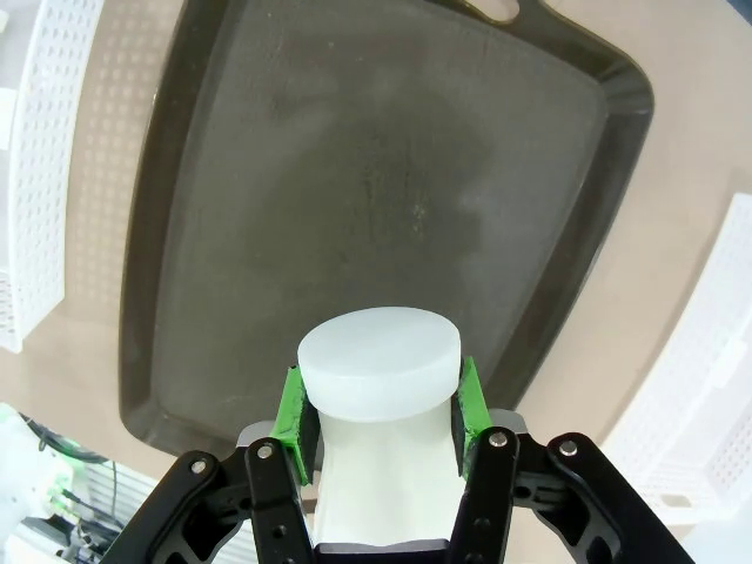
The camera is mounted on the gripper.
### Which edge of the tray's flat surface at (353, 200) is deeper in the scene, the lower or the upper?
the lower edge

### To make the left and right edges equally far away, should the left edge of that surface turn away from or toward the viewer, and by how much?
turn it 3 degrees toward the viewer

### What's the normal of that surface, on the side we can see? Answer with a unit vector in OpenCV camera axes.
x=0.00, y=0.36, z=-0.93

